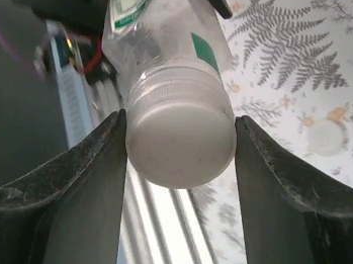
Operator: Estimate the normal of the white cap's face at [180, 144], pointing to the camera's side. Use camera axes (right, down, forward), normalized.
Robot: [0.05, 0.64, -0.77]
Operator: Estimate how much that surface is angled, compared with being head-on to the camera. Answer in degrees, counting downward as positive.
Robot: 41
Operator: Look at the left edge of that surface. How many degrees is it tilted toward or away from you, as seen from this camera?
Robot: toward by 4 deg
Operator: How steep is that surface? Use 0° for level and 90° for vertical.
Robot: 64 deg
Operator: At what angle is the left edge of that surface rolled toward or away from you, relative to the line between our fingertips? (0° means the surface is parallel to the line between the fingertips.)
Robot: toward by 4 deg
